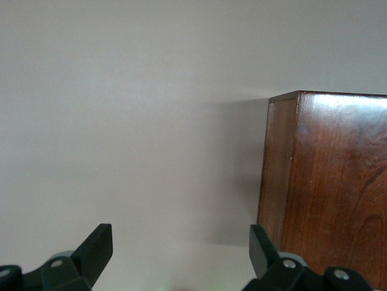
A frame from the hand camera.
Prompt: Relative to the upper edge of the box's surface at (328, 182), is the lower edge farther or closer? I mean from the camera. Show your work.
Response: Normal (right, down, forward): [-0.08, 0.13, -0.99]
Result: Farther

